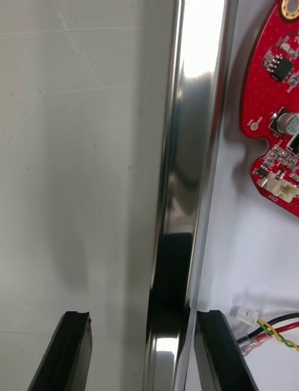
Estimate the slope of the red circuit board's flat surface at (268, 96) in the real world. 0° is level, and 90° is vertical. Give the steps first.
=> Normal (right, down, forward): x=0.07, y=0.36, z=-0.93
Up: x=-0.05, y=0.31, z=-0.95
Result: 7 degrees
